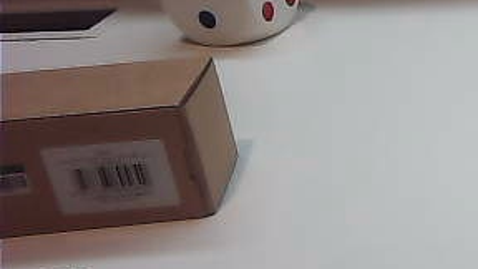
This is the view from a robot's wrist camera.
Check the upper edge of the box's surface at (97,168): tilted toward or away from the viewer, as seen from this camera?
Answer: Toward.
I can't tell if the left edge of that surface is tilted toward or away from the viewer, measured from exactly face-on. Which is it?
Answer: Away.
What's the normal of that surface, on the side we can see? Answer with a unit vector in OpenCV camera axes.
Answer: (-0.21, 0.46, -0.86)
